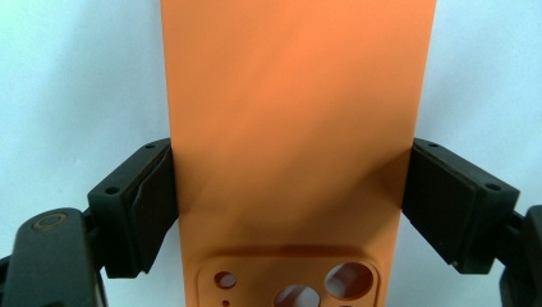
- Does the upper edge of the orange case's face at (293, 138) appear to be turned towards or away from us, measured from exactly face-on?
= Towards.
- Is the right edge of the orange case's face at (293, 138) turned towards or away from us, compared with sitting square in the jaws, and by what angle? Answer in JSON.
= {"direction": "away", "degrees": 1}
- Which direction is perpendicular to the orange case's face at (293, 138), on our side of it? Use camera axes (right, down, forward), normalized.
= x=0.01, y=0.27, z=-0.96
